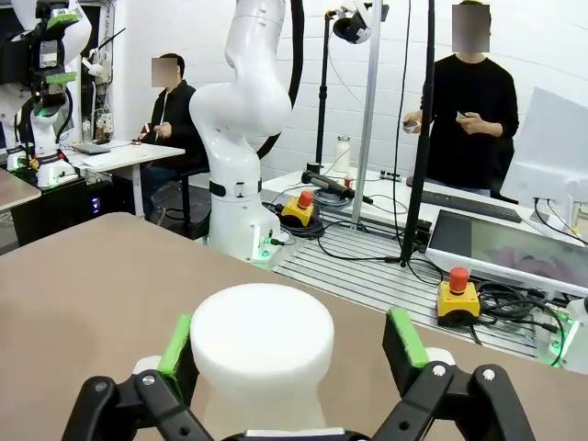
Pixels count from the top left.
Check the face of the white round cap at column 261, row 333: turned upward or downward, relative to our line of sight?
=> Up
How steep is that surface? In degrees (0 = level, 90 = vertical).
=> 1 degree
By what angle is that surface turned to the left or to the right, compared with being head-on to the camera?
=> 1 degree right
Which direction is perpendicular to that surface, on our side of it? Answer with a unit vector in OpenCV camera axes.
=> (0.06, -0.92, -0.38)
